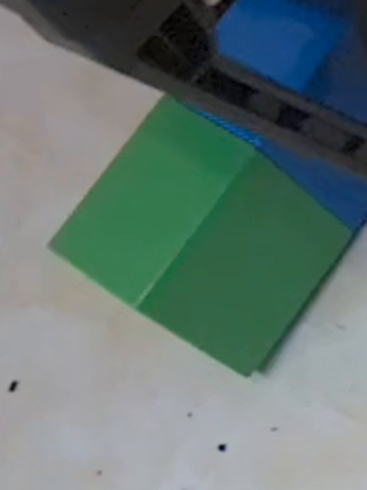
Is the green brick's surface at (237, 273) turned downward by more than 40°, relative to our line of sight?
no
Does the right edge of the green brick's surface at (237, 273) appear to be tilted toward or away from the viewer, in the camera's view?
away from the viewer
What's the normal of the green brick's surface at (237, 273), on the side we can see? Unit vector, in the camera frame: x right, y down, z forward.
[0.38, 0.39, -0.84]
